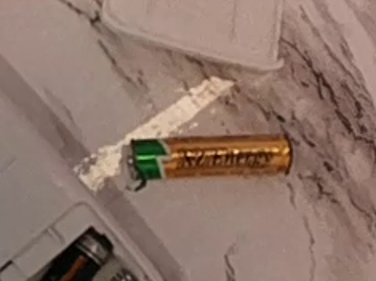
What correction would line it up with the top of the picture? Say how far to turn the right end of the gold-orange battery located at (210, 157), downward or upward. Turn it down by 1 degree.
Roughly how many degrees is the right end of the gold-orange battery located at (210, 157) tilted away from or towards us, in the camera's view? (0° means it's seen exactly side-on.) Away by 20 degrees.
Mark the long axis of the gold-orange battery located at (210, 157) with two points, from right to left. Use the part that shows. (291, 156) and (128, 159)
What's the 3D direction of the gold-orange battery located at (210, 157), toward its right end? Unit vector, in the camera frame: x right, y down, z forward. [0.96, -0.03, 0.29]
